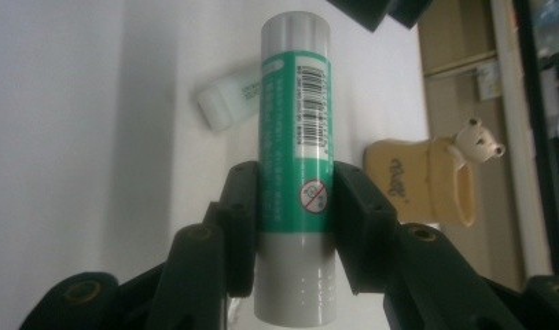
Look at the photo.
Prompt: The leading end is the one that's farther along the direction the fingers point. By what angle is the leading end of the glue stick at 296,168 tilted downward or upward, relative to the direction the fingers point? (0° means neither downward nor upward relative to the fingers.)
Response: Upward by 62°.

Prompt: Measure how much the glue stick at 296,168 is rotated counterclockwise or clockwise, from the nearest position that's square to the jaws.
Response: Clockwise by 2°.

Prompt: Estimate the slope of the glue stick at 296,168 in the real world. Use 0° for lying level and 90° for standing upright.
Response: 1°.

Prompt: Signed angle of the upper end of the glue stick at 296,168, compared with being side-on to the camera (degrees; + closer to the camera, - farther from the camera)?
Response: -12

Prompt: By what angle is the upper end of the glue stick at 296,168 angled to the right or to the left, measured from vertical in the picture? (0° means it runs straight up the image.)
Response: To the right by 1°.

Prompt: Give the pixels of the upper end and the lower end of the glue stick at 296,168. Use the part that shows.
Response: 297,12 and 294,327

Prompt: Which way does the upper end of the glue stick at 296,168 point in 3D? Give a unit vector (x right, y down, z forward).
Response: (0.02, -0.98, 0.17)

